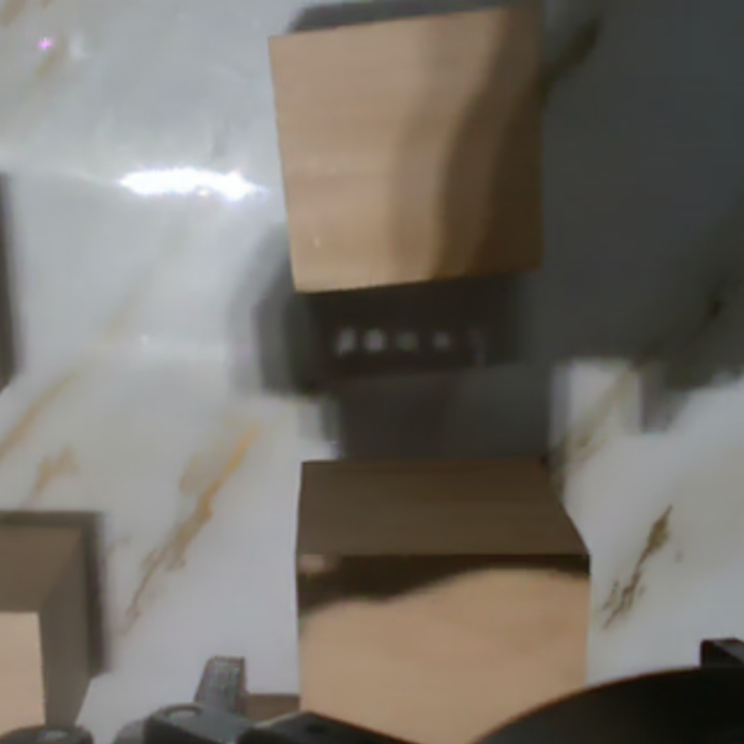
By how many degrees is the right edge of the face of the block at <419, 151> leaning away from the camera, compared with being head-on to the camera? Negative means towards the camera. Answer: 5
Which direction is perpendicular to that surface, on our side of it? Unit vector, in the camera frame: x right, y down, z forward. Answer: (0.05, 0.29, -0.95)
